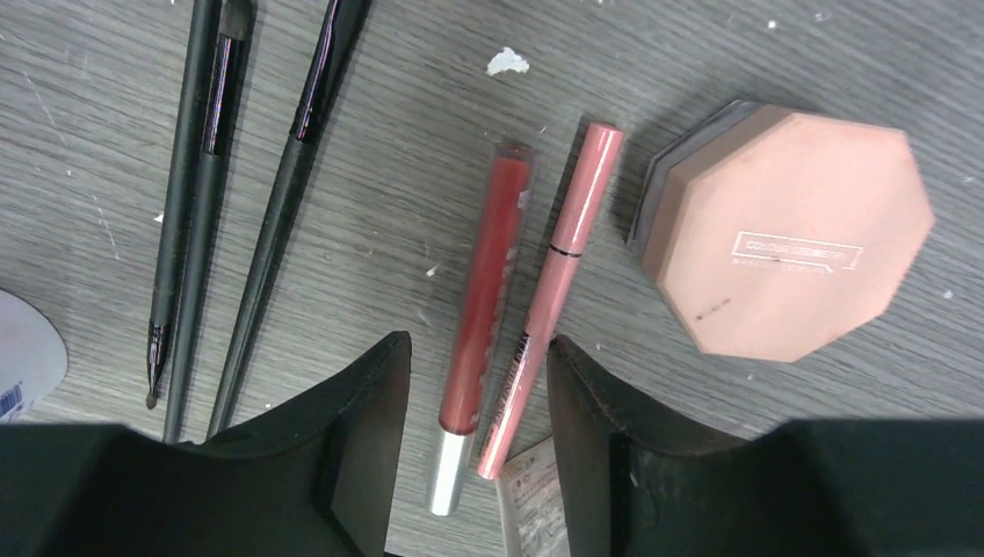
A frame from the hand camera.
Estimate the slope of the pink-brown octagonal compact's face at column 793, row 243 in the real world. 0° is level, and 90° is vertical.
1°
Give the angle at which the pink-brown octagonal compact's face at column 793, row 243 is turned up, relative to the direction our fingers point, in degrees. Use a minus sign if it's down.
24
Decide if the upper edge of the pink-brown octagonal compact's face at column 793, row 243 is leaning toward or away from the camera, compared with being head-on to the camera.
toward
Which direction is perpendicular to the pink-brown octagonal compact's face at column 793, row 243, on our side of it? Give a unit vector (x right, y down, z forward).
x=0.02, y=0.42, z=-0.91
